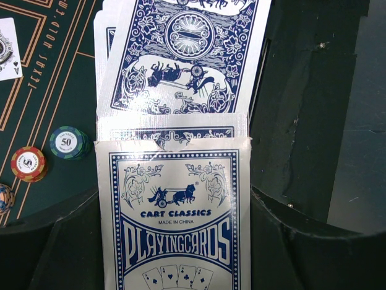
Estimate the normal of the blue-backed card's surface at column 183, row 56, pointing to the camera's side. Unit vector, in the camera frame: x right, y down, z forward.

(0.04, -0.07, -1.00)

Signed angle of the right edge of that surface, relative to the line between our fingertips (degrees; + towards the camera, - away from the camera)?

-2

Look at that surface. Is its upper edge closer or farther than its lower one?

Farther.

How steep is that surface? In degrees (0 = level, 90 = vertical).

5 deg.

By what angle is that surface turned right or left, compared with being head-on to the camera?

0 deg.

